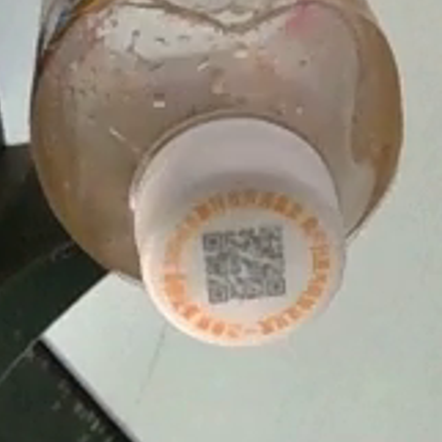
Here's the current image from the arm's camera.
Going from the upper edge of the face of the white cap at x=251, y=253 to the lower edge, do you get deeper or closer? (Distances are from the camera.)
deeper
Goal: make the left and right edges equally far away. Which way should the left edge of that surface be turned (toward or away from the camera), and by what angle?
turn it away from the camera by 7 degrees
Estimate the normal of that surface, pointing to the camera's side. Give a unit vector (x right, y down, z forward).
x=0.08, y=0.46, z=-0.89
